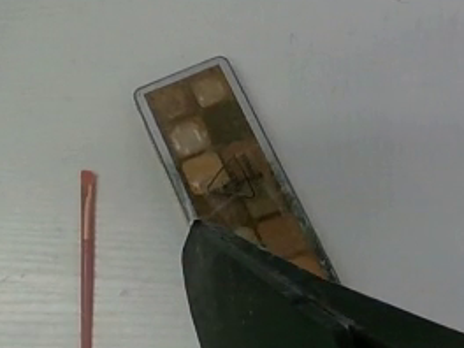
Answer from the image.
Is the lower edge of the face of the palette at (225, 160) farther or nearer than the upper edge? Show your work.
Normal (right, down, forward): (0.06, -0.26, -0.96)
Result: Nearer.
